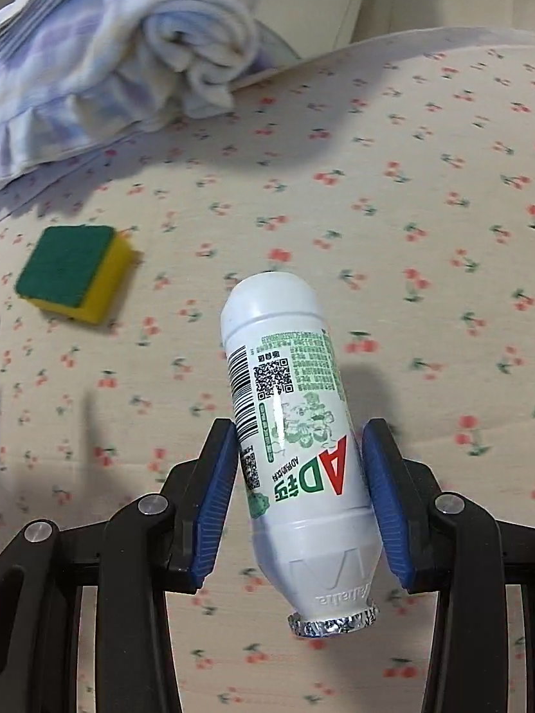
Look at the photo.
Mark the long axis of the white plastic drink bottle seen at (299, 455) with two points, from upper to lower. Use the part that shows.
(267, 272) and (335, 634)
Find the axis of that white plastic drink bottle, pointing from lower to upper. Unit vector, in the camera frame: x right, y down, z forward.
x=-0.13, y=-0.88, z=0.45
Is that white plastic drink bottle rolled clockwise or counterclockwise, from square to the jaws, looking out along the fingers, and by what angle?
counterclockwise by 14 degrees
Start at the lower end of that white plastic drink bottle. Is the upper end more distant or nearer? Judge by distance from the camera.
more distant
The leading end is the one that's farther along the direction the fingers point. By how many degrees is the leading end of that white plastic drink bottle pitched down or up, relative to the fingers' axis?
up by 45 degrees
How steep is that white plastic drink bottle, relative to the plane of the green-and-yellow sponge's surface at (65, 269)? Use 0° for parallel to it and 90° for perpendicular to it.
6 degrees
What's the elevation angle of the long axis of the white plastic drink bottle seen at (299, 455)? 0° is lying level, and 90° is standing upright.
5 degrees
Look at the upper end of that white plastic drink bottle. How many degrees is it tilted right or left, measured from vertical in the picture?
left by 11 degrees
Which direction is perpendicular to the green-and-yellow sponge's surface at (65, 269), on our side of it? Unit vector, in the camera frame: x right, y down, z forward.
x=-0.30, y=-0.31, z=-0.90
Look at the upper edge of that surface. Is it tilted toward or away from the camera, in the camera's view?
away from the camera
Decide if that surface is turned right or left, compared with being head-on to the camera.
left
